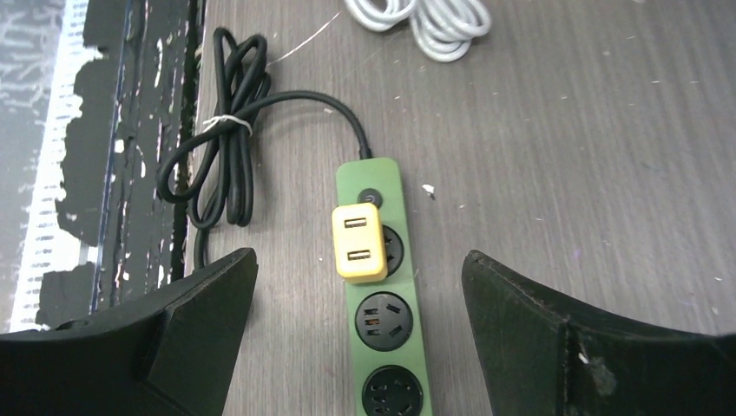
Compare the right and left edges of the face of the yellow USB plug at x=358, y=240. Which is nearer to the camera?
Right
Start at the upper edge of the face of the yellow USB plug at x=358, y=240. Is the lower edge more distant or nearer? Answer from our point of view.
Nearer
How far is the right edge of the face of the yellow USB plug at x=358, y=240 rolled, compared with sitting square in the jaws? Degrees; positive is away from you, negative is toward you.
-8
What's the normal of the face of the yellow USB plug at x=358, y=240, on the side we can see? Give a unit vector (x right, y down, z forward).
(-0.12, -0.25, -0.96)
